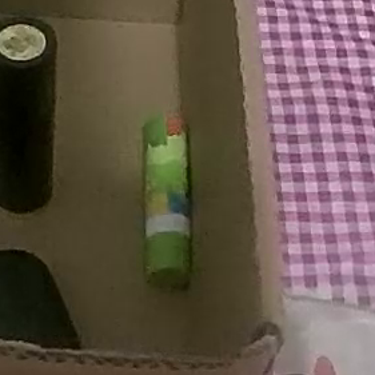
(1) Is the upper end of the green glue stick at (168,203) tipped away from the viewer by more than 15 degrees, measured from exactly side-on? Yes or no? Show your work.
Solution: Ends: upper (164,117); lower (171,289)
Axis, lower to upper (right, down, forward): x=-0.05, y=-0.81, z=0.59
Result: Yes
